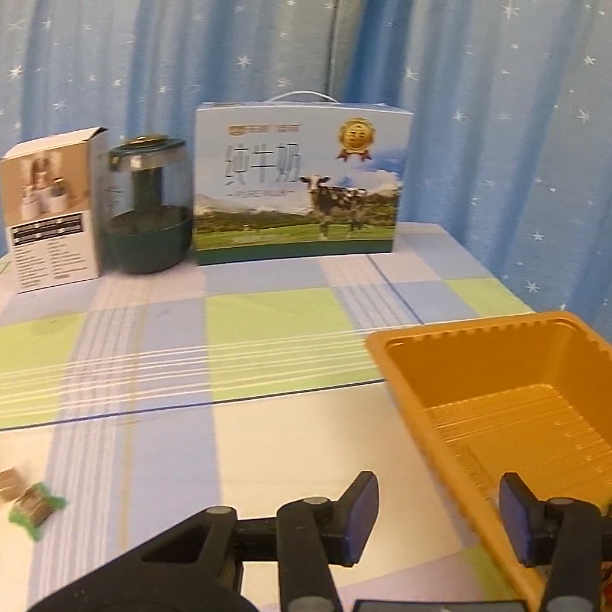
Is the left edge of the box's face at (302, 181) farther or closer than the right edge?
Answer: Closer.
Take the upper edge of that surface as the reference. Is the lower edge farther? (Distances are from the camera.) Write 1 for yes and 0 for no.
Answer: 1
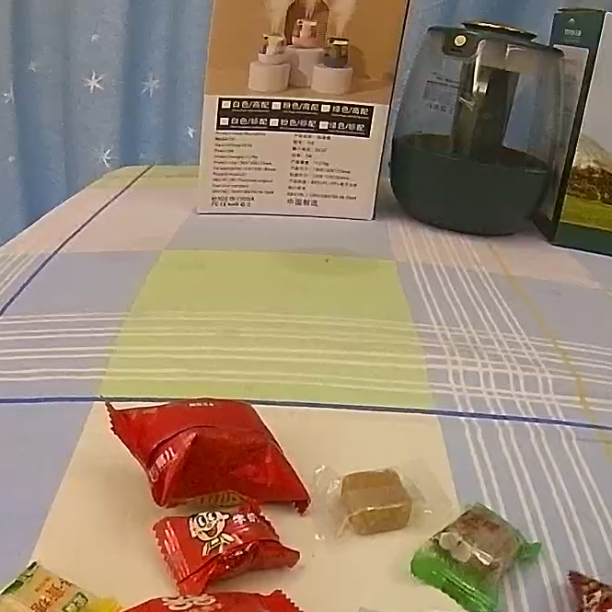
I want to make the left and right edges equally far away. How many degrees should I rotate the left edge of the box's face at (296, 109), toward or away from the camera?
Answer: Turn it 1 degree away from the camera.
